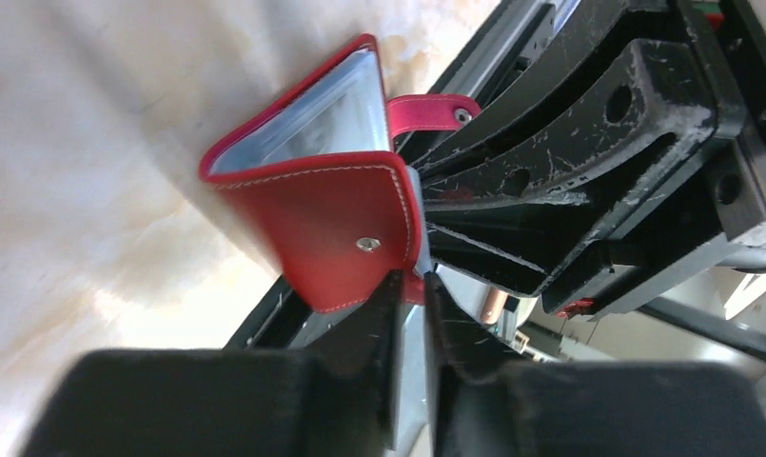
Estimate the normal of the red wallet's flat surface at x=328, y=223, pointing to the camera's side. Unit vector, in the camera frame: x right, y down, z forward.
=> [-0.10, 0.79, -0.61]
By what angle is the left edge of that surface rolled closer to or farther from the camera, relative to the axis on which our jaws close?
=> 4 degrees farther from the camera
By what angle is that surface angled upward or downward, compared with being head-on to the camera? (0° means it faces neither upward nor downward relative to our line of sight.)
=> 52 degrees downward
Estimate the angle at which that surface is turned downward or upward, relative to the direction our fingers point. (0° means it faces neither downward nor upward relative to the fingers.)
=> 2 degrees downward
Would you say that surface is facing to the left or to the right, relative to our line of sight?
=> to the left
